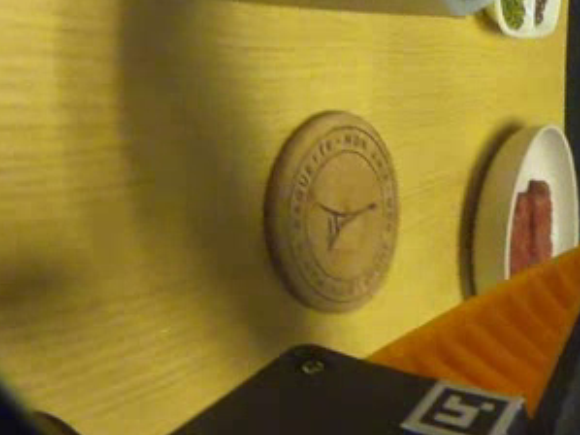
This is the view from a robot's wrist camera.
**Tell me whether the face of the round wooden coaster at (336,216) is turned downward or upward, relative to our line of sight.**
downward

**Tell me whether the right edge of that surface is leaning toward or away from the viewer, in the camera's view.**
away from the viewer

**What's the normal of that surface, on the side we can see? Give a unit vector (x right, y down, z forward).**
[0.72, 0.11, -0.69]

